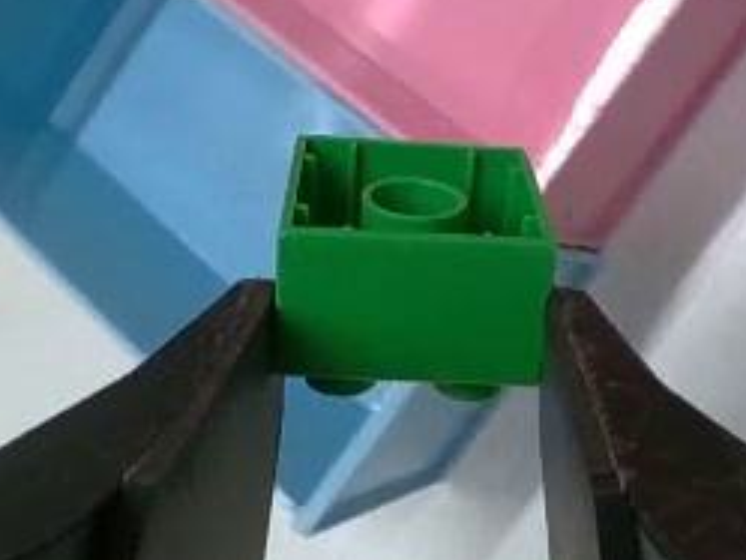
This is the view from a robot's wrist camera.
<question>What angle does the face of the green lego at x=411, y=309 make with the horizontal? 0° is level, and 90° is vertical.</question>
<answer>31 degrees.</answer>
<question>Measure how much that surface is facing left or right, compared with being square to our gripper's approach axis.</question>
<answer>Right by 1 degree.</answer>
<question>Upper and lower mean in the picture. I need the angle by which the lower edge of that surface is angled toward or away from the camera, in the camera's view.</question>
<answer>Away from the camera by 24 degrees.</answer>
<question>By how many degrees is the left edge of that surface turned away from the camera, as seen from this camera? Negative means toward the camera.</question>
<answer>2</answer>
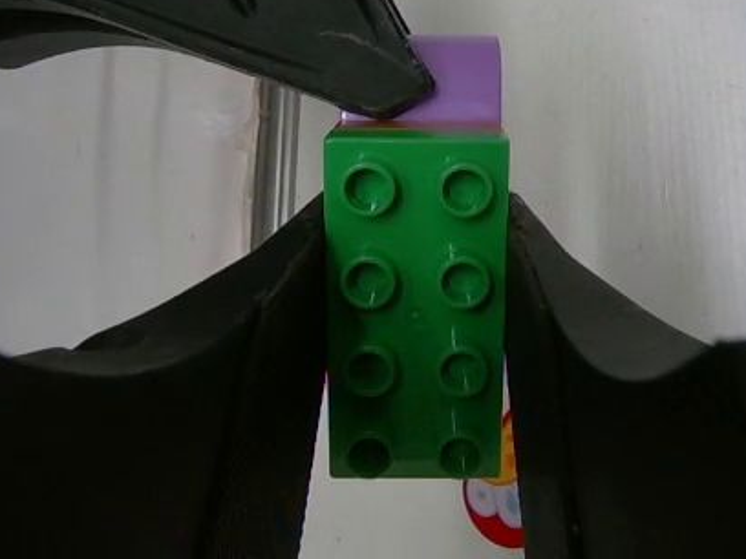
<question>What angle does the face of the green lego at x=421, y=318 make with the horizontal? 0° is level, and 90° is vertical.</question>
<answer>35 degrees.</answer>
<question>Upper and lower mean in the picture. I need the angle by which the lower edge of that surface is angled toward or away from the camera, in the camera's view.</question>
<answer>Away from the camera by 23 degrees.</answer>
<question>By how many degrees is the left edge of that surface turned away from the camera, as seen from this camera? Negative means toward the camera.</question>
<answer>5</answer>
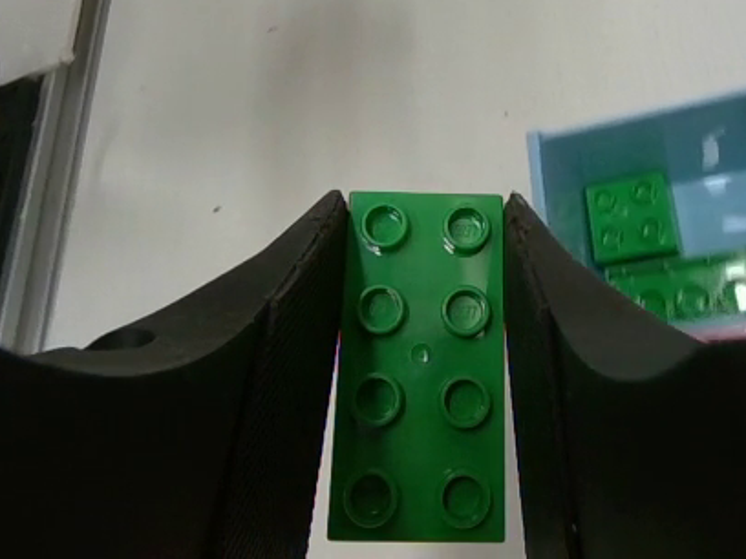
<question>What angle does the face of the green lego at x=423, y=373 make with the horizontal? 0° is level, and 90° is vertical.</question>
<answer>26 degrees.</answer>
